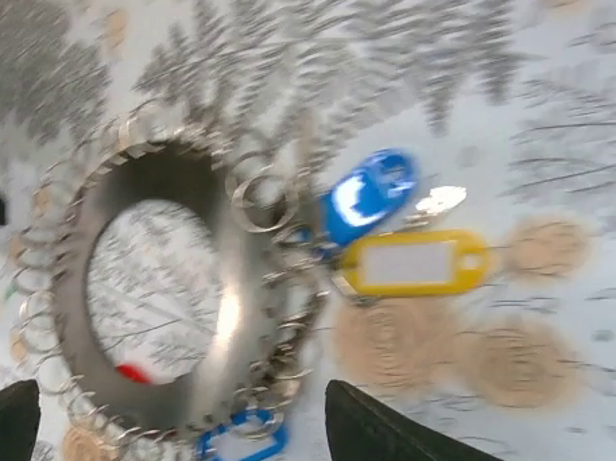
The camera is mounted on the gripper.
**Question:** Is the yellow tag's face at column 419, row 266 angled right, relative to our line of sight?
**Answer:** Nope.

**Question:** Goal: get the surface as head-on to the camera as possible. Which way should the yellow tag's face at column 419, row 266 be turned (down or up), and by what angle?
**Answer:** Turn it 1 degree down.

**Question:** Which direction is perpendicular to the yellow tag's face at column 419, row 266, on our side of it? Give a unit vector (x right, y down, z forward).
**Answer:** [-0.35, -0.07, -0.93]

